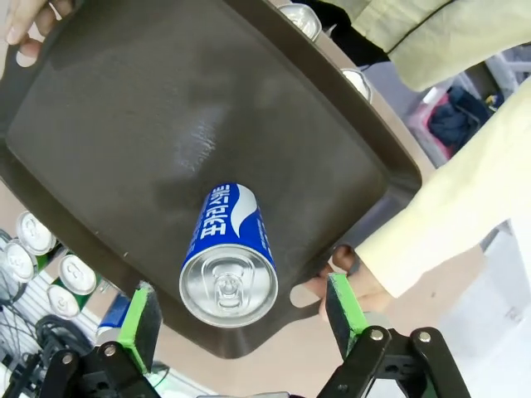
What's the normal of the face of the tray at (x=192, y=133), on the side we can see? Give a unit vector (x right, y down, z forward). x=0.11, y=0.30, z=-0.95
